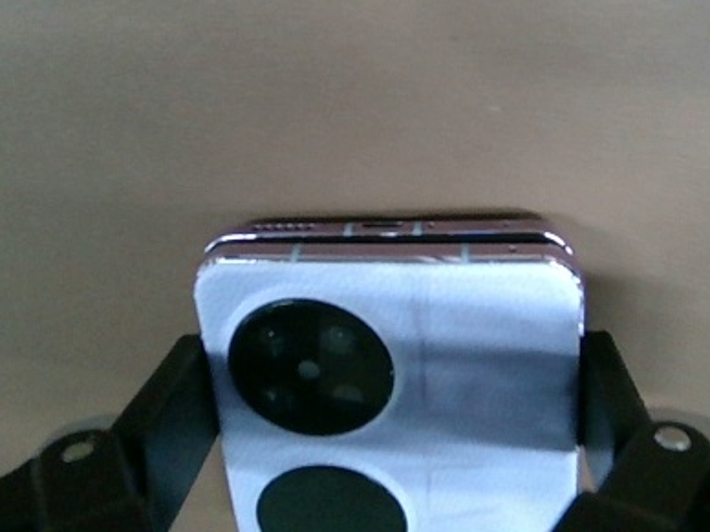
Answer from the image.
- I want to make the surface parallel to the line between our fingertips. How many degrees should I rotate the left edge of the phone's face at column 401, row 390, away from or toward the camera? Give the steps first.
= Normal (right, down, forward): (-0.15, 0.48, -0.86)
Line between the fingertips: (0.99, 0.00, -0.12)
Result: Turn it toward the camera by 3 degrees.
